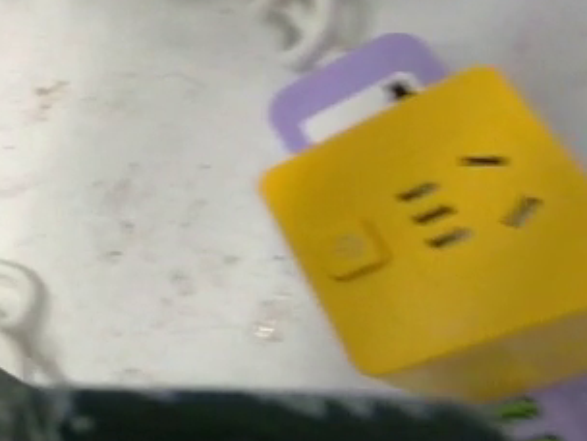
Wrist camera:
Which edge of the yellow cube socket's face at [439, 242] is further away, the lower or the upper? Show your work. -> Normal (right, down, forward): [-0.34, -0.23, -0.91]
Result: upper
